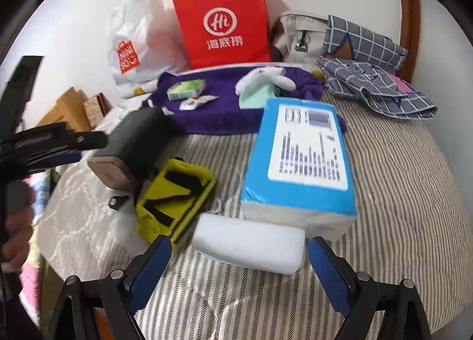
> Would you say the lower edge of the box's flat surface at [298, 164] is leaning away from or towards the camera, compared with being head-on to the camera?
towards
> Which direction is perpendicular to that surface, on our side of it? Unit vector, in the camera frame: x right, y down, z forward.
x=-0.14, y=-0.64, z=-0.75
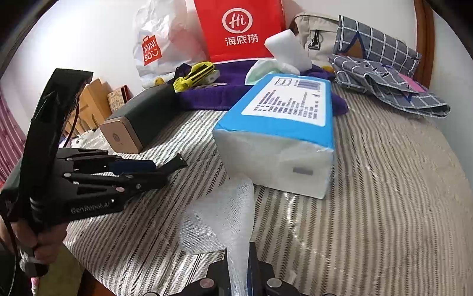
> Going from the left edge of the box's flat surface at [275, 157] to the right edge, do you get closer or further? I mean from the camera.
closer
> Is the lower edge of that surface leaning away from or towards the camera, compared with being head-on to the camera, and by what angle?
41° away
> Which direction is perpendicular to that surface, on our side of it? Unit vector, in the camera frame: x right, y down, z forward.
x=-0.38, y=0.61, z=-0.70
